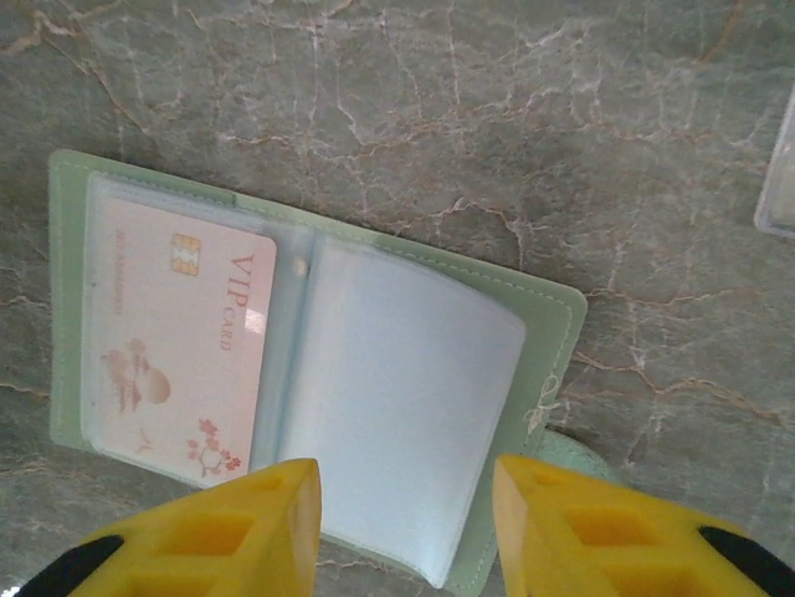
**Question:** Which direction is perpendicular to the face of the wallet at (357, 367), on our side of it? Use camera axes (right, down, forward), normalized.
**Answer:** (-0.17, 0.24, -0.96)

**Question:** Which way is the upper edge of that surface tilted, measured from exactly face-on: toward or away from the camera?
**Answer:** Toward the camera

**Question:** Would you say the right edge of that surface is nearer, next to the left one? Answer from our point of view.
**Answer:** Yes

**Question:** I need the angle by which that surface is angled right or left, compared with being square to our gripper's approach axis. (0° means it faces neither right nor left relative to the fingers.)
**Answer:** Left by 9 degrees

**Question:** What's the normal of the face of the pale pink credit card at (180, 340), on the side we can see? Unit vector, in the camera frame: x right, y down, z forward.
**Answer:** (-0.17, 0.28, -0.95)

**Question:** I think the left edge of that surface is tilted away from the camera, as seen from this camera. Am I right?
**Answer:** Yes

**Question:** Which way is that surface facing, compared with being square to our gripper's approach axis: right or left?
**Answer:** Left

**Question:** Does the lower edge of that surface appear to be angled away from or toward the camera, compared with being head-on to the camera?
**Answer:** Away from the camera

